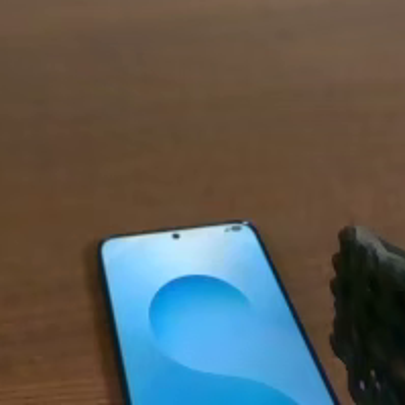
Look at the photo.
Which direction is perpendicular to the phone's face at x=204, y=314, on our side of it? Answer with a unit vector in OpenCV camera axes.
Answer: (0.06, -0.71, -0.70)
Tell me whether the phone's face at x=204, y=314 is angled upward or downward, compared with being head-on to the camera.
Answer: upward
